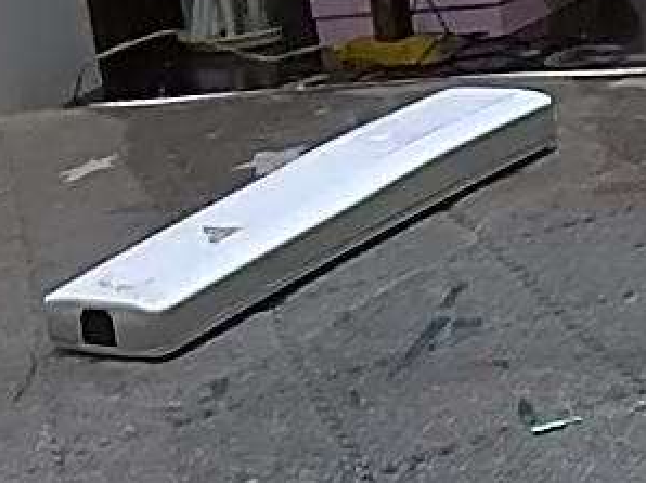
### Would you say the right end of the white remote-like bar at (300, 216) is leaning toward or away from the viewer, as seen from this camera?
Away from the viewer.

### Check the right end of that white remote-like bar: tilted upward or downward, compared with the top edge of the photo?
Upward.

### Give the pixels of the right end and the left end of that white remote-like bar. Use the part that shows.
(547, 94) and (59, 350)

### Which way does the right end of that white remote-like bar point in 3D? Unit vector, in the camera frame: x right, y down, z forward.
(0.67, -0.36, 0.65)

